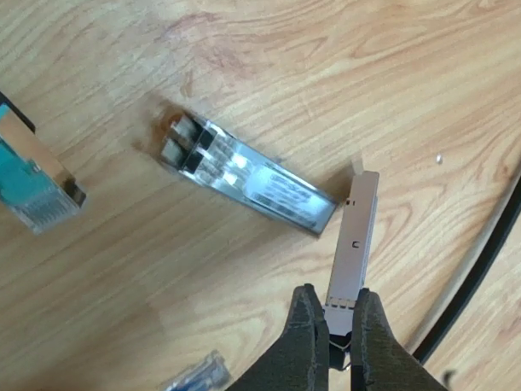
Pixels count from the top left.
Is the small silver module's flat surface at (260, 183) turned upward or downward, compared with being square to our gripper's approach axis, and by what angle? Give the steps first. Normal (right, down, forward): [0.57, 0.40, -0.72]
Fingers: [0.11, -0.72, 0.69]
Result: 14 deg up
